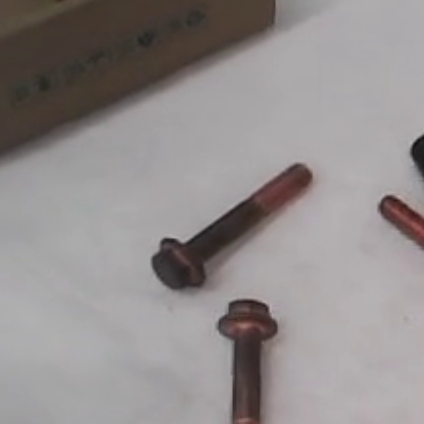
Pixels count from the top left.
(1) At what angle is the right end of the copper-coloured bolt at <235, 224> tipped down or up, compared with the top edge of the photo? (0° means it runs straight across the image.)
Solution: 36° up
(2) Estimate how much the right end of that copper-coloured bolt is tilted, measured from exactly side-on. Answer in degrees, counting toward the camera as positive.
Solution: -31
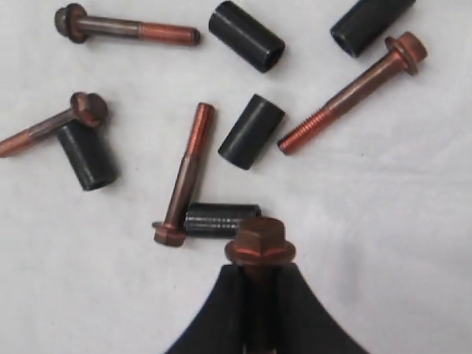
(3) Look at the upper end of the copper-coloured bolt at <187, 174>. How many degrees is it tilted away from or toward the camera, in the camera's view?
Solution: 2° toward
